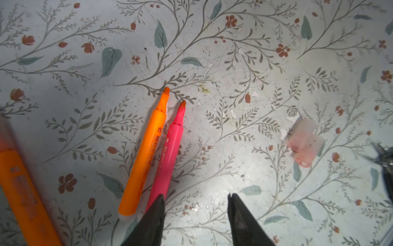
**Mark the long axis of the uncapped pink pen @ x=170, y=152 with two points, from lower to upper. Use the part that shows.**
x=152, y=213 and x=184, y=100

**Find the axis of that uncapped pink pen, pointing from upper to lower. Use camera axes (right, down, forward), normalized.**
[-0.27, 0.95, -0.14]

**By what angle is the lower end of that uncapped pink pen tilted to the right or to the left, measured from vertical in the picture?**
left by 16°

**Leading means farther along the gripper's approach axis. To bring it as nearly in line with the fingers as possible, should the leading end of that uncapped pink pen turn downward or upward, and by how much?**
turn it down by 55°

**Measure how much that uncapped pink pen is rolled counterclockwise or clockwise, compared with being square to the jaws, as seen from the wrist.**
CW by 19°

